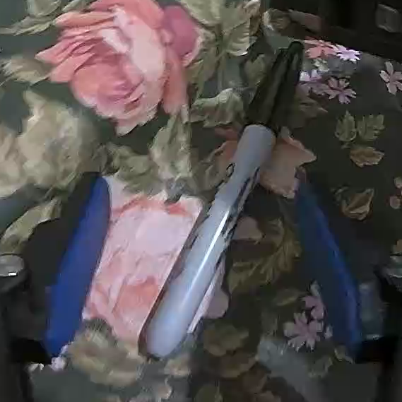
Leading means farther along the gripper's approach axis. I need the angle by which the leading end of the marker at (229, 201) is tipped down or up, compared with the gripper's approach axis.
38 degrees up

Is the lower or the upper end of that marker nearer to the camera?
lower

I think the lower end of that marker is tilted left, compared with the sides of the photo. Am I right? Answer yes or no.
yes

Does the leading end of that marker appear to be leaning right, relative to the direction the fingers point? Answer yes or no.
yes

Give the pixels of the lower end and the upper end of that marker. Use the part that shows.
(154, 356) and (297, 41)

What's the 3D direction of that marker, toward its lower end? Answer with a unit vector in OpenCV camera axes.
(-0.41, 0.86, -0.31)

